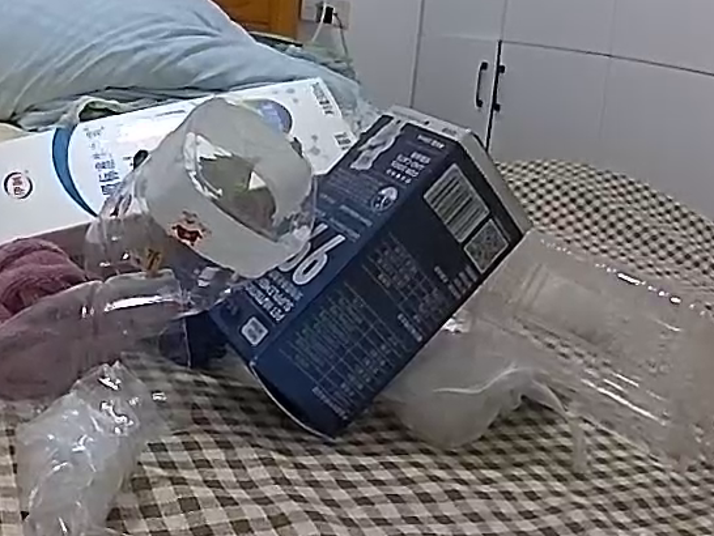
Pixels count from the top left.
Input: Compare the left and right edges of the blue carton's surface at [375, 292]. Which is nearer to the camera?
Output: Left
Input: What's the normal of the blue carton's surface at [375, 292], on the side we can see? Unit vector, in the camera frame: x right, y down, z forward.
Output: (0.45, 0.32, -0.83)
